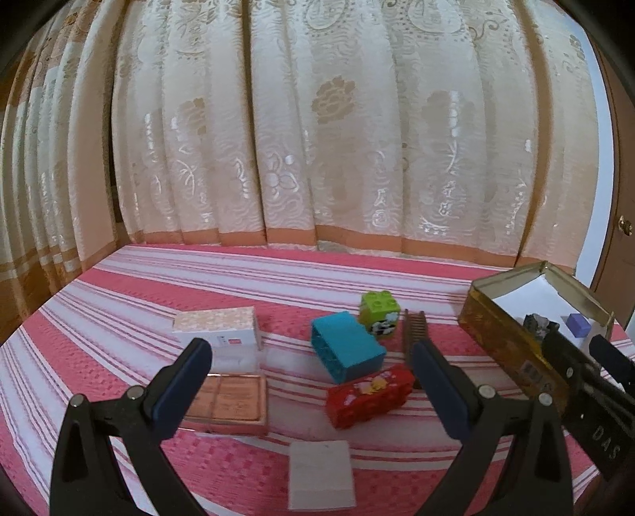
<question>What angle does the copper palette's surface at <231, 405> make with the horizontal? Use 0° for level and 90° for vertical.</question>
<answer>3°</answer>
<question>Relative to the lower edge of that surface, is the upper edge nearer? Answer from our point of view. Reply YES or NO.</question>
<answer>NO</answer>
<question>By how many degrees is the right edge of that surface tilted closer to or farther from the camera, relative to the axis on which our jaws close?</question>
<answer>2° farther</answer>
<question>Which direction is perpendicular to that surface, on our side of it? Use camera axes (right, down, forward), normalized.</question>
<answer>(0.06, -0.90, -0.43)</answer>
